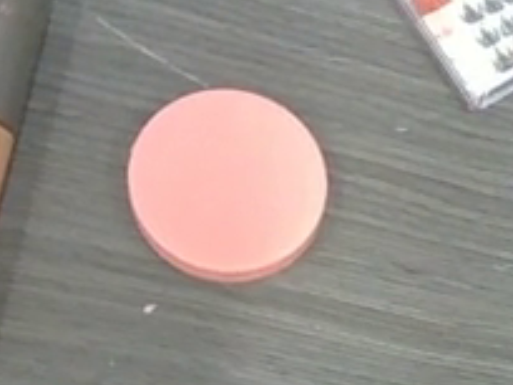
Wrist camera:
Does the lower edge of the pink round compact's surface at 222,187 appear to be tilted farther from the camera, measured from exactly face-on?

No.

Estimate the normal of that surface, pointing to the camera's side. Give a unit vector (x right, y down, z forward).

(0.01, -0.27, -0.96)

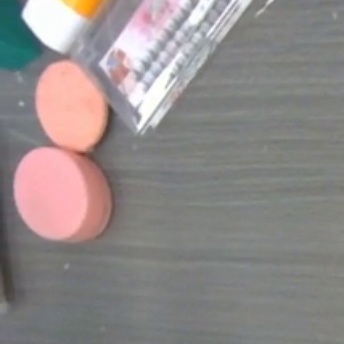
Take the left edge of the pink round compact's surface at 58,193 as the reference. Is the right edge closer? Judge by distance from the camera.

Yes.

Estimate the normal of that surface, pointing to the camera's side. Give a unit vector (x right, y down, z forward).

(-0.72, -0.09, -0.69)

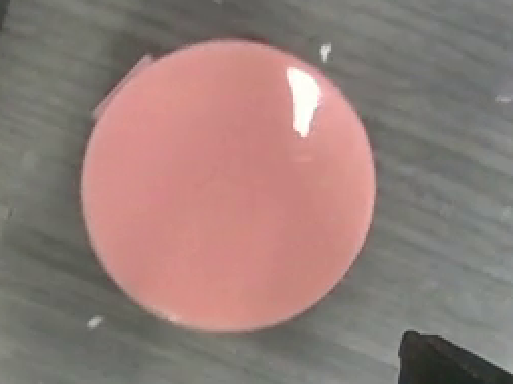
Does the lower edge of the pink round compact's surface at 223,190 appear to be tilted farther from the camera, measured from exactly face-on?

Yes.

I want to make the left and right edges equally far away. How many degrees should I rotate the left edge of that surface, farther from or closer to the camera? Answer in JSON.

{"turn": "farther", "degrees": 2}

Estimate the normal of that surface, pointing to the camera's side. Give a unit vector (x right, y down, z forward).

(0.06, 0.16, -0.99)

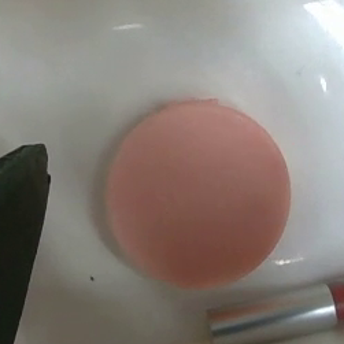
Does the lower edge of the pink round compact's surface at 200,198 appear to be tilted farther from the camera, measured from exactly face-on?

Yes.

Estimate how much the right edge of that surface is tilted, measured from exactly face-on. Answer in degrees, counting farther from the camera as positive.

6

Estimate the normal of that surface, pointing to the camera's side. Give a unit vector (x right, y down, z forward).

(0.05, 0.12, -0.99)

